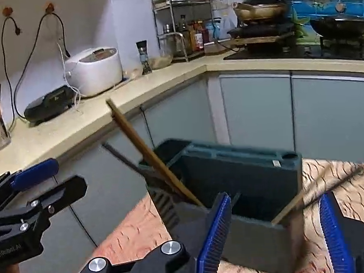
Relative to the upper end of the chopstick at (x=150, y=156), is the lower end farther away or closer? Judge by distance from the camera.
Farther away
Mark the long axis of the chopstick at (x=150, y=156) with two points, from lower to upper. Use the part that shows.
(x=201, y=207) and (x=104, y=101)
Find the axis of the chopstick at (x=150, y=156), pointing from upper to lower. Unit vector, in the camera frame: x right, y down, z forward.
(0.58, 0.70, 0.41)
